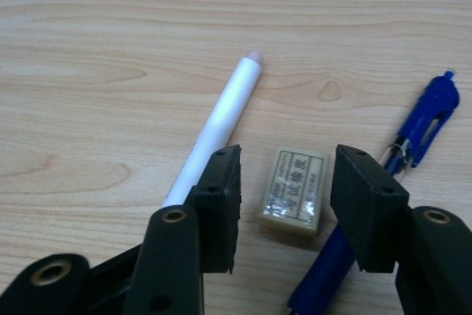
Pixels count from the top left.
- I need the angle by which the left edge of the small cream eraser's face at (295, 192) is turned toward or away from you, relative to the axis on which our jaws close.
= away by 5°
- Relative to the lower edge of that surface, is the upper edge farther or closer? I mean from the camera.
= farther
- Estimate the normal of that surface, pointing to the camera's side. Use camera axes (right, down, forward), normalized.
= [-0.15, -0.51, -0.85]
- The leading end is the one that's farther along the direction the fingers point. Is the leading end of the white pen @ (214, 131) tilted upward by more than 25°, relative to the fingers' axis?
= yes
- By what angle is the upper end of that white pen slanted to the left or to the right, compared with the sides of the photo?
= right by 29°
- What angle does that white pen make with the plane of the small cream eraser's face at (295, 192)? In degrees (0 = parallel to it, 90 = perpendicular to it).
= 1°
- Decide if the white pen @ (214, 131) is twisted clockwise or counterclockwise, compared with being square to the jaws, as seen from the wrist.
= CW
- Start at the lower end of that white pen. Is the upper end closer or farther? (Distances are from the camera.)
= farther
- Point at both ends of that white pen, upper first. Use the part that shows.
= (258, 53) and (170, 210)
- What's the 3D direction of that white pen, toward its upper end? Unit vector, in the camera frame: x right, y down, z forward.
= [0.39, -0.81, 0.44]
